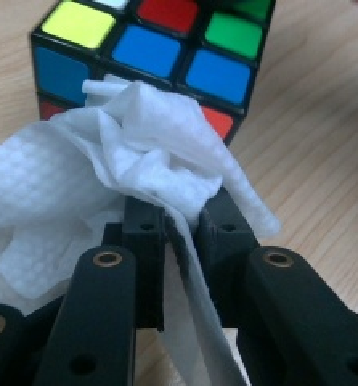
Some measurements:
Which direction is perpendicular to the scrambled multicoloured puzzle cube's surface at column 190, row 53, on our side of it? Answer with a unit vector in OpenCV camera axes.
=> (0.22, -0.34, -0.91)
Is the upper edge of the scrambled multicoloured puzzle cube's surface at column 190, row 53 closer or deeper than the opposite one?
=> Deeper
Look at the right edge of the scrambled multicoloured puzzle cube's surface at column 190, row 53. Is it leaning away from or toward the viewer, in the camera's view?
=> Away
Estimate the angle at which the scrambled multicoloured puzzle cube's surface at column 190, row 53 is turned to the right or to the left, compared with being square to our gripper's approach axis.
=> 8° right
